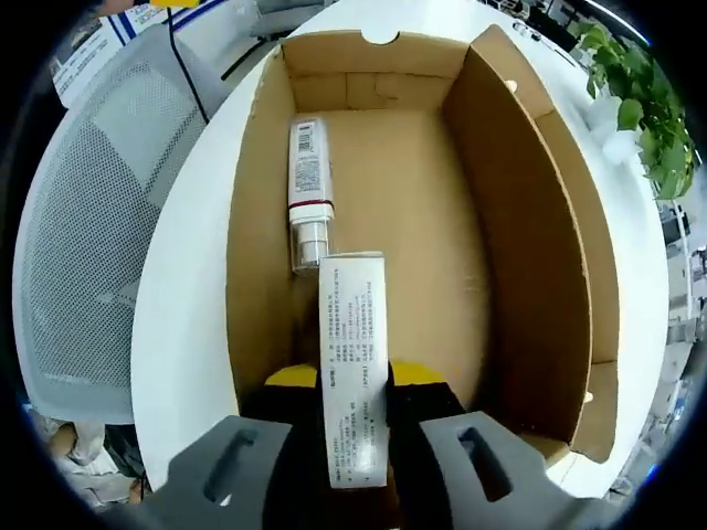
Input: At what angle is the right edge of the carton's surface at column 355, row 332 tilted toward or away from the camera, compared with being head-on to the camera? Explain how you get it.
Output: Normal (right, down, forward): (0.04, -0.19, -0.98)
Result: Away by 3 degrees.
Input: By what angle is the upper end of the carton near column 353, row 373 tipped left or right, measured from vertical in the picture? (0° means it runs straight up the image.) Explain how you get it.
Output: Ends: upper column 347, row 253; lower column 361, row 489
Result: Left by 3 degrees.
